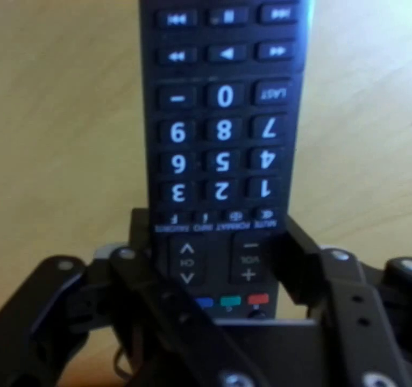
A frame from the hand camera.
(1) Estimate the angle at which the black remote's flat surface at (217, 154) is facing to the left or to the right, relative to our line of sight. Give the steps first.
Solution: Normal (right, down, forward): [0.10, 0.35, -0.93]
Result: To the right by 8 deg
